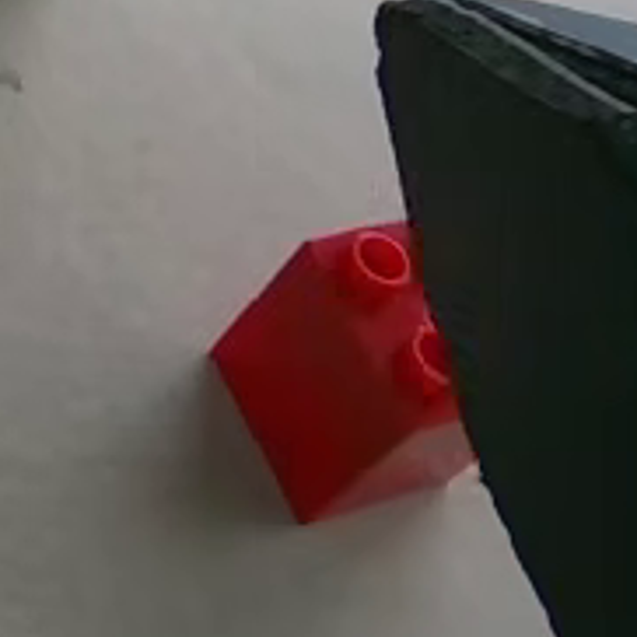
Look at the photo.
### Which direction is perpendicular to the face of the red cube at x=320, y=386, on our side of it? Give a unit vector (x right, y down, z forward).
(-0.74, 0.22, -0.63)

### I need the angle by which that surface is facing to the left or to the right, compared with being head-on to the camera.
left by 50 degrees

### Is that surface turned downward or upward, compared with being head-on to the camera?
down

